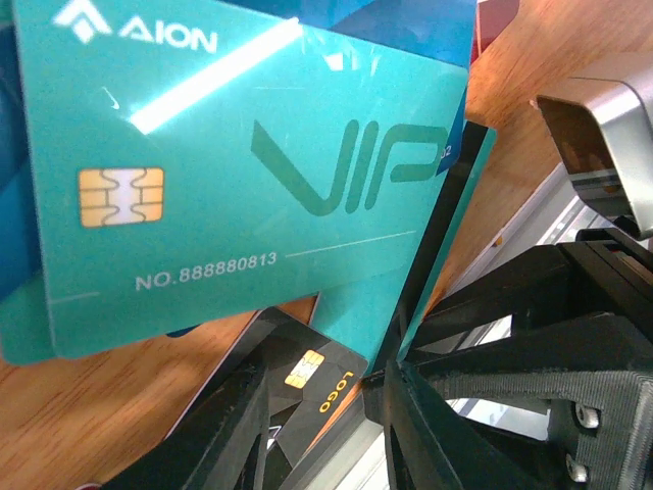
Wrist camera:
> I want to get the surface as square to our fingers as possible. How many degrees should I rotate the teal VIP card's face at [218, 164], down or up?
Turn it up by 9 degrees
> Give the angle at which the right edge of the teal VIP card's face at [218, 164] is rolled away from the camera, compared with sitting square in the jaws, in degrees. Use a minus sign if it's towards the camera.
42
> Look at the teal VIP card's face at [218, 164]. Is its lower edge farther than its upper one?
Yes
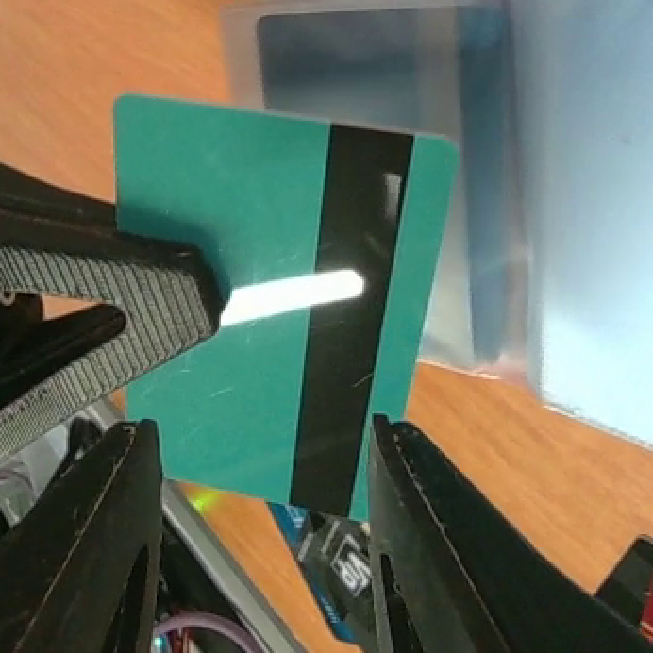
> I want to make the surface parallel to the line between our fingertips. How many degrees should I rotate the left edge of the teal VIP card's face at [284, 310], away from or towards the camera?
Turn it towards the camera by 13 degrees
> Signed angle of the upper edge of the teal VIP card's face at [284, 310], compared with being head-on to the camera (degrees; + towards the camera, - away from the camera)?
34
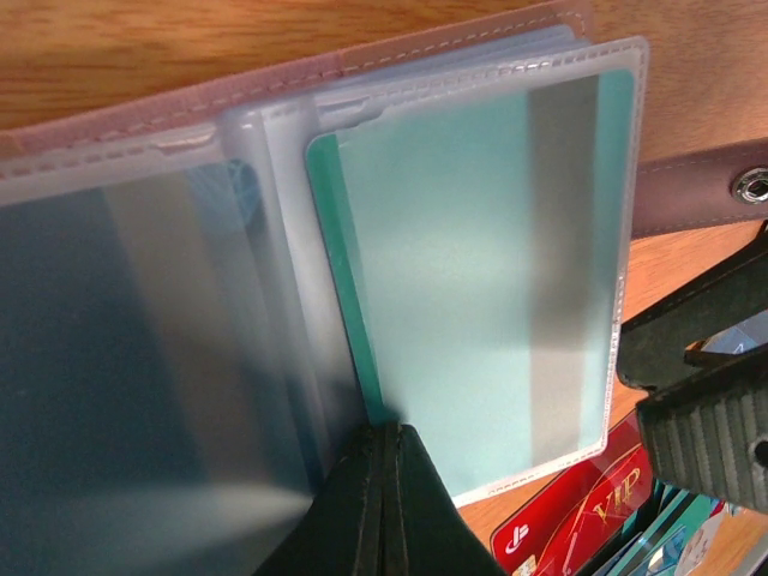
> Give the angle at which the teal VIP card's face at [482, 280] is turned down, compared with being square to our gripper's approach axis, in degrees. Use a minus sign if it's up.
1
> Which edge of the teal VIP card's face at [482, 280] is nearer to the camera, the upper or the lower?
Upper
